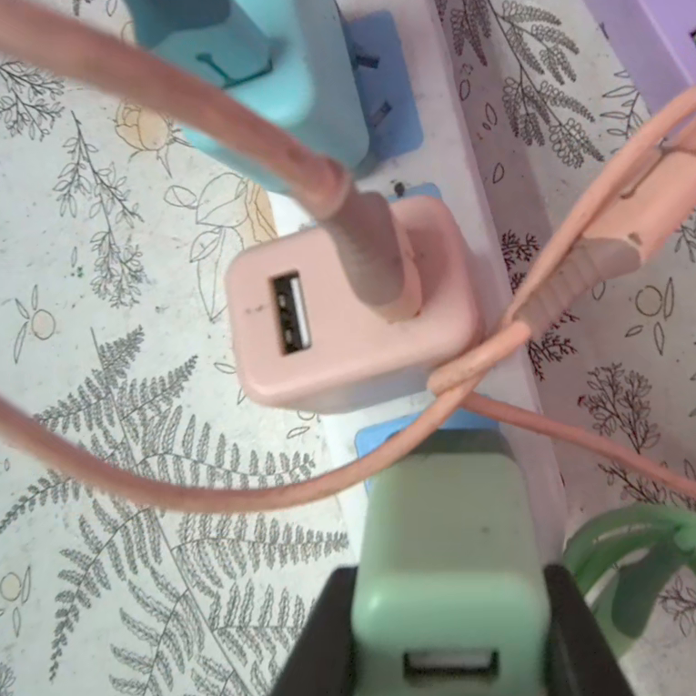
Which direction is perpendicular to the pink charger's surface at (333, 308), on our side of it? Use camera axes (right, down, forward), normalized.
[-0.33, -0.03, -0.95]
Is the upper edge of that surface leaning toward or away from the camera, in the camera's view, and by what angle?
5 deg away from the camera.
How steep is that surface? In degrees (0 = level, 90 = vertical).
6 deg.
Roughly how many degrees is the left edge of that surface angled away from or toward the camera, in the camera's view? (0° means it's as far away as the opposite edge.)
20 deg away from the camera.
